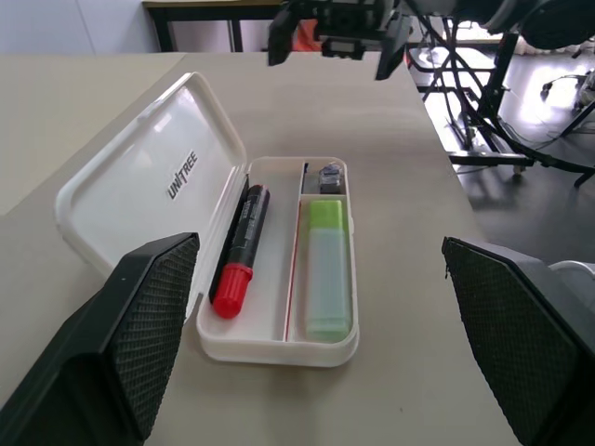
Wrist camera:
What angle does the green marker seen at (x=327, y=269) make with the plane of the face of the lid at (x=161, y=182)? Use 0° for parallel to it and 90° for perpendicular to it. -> 0°
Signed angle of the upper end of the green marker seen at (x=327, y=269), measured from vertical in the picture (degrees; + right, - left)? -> -1
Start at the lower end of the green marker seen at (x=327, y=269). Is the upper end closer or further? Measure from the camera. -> further
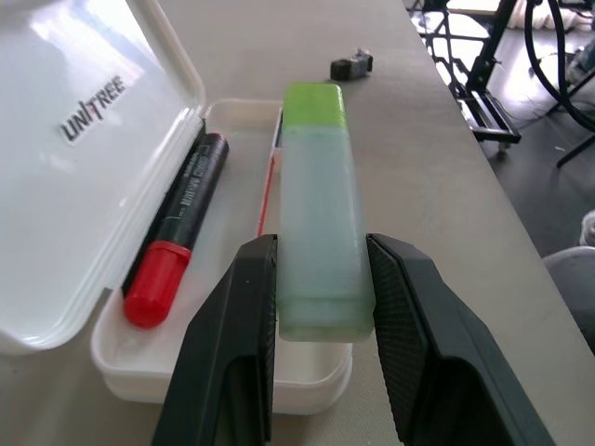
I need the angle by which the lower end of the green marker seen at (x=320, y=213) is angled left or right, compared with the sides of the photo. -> 3° right
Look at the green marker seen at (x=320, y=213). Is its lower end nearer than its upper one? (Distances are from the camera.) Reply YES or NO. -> YES
